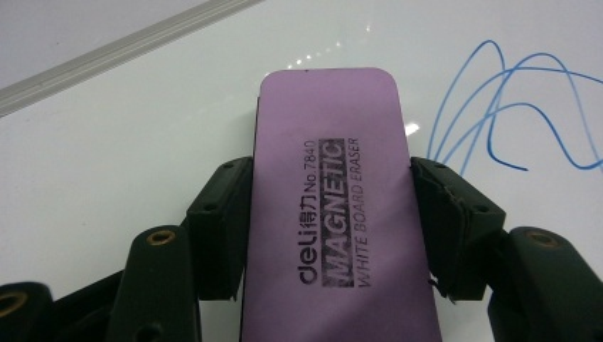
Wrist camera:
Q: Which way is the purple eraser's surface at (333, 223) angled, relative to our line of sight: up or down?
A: up
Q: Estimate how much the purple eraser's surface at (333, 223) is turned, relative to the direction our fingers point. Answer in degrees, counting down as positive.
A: -42
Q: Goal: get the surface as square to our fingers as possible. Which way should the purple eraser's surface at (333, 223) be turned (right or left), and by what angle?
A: turn it 2° right
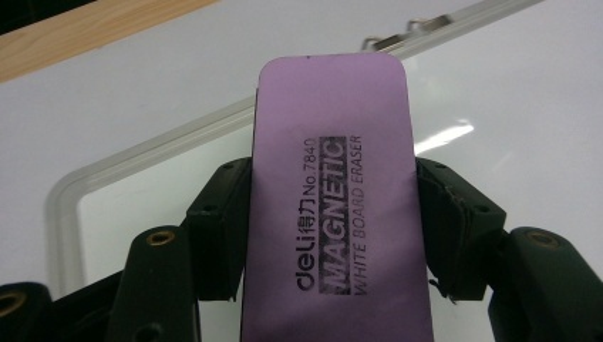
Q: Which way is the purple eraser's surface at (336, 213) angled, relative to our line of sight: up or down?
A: up
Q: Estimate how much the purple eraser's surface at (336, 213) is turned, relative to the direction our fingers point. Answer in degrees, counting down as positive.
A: -37
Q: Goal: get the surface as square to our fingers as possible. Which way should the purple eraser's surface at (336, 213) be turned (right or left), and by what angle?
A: turn it 6° right
